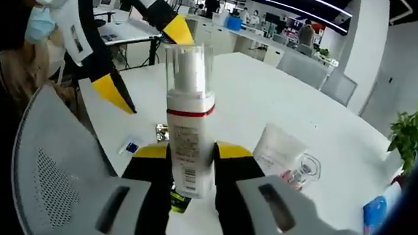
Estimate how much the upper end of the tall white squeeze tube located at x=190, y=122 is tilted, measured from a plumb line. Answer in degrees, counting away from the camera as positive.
16
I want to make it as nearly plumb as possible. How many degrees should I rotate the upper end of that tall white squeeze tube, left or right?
Turn it 17° right.
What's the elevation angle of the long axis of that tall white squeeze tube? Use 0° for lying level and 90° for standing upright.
67°.
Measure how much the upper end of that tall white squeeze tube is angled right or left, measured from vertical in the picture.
3° left.
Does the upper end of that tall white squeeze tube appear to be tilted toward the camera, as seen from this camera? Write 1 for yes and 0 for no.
1
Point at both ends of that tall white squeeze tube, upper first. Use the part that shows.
x=187, y=44 and x=194, y=198
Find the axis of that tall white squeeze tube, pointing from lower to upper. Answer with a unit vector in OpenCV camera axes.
x=-0.01, y=-0.92, z=-0.39
